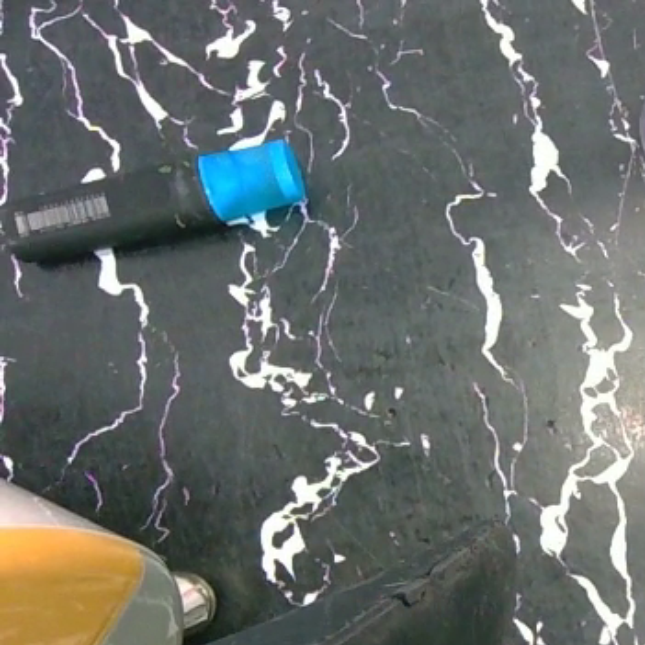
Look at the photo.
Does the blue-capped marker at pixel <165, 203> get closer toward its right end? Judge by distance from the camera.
yes

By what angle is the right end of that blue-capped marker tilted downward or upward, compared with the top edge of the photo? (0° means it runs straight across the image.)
upward by 13 degrees

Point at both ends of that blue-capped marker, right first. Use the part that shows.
<301, 170> and <4, 240>

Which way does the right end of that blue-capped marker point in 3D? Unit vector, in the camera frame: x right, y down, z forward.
[0.91, -0.30, -0.29]

